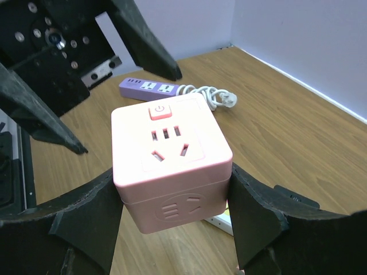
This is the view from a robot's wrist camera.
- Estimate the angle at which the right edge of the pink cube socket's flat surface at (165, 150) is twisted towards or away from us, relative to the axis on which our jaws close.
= 1 degree towards
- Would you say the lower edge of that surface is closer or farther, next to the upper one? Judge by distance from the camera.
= Closer
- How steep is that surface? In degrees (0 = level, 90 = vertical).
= 6 degrees
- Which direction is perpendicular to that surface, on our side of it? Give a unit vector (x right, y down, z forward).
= x=-0.03, y=-0.63, z=-0.77
